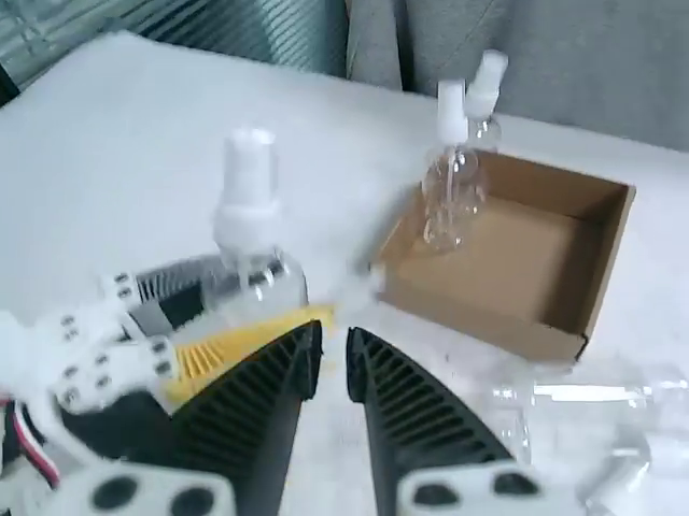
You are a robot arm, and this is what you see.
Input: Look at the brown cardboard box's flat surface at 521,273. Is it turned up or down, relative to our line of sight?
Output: Up
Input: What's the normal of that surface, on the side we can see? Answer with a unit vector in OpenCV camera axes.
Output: x=-0.11, y=-0.61, z=-0.79
